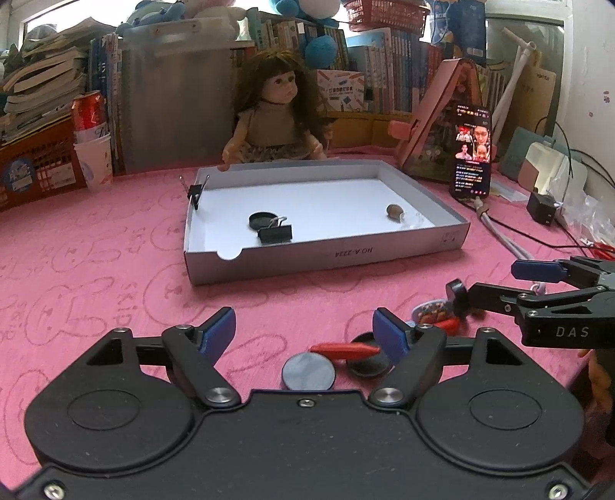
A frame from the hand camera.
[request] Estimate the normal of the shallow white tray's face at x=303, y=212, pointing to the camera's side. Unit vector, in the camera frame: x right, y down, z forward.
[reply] (0.06, -0.82, -0.56)
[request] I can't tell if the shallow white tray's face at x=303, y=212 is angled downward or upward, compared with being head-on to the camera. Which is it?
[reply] up
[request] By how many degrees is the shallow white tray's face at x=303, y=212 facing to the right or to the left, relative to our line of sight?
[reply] right by 7°
